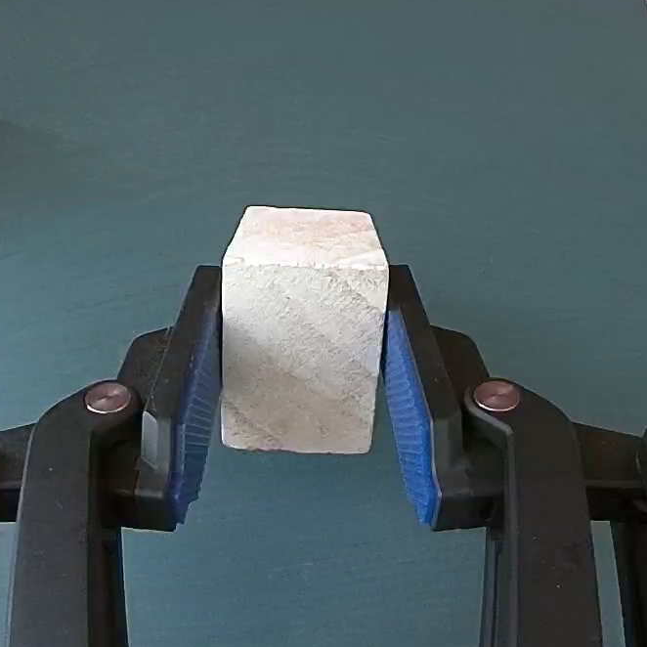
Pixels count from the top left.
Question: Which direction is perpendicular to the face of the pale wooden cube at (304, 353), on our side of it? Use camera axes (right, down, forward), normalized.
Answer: (-0.01, 0.47, -0.88)

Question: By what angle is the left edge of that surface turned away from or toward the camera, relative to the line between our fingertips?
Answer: Away by 3°

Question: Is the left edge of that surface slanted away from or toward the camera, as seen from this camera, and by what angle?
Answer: Away by 3°

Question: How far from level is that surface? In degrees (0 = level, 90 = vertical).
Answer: 50°

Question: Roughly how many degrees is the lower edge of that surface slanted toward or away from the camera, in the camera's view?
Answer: Away by 31°

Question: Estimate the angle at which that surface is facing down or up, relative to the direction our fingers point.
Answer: Up by 6°

